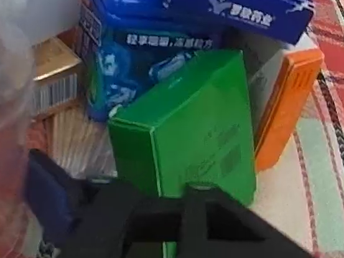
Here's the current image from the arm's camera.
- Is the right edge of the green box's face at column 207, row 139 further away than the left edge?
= Yes.
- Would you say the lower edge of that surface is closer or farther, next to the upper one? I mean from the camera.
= Farther.
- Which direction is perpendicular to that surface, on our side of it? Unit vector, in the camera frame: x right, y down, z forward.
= x=0.80, y=0.13, z=-0.59
